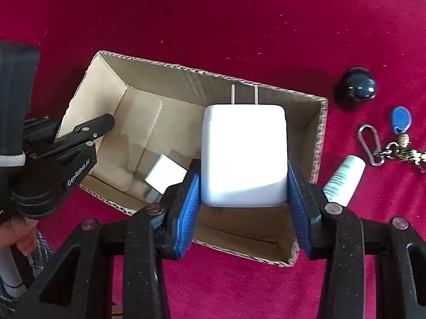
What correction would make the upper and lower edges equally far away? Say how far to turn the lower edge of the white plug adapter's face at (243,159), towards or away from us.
Turn it 5° away from us

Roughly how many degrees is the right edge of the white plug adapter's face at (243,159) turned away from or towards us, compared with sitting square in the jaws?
0°

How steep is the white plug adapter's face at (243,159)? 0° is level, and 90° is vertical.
4°

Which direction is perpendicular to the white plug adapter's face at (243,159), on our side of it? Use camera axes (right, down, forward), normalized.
(-0.14, -0.09, -0.99)

